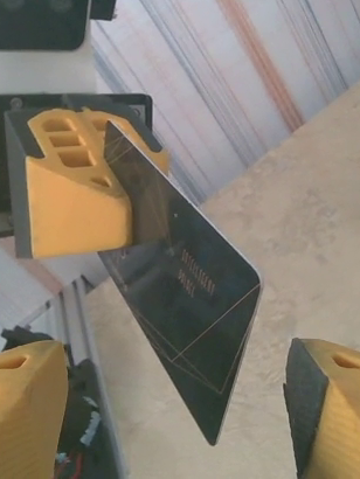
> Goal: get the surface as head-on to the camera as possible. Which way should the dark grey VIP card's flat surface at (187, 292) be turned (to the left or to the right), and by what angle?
turn it right by 62°
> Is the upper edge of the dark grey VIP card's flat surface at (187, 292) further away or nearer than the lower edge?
nearer
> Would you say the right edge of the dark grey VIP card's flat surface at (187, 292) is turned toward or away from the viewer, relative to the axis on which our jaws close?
toward
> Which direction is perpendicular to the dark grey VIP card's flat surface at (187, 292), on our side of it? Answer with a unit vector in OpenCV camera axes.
(-0.87, 0.15, -0.47)
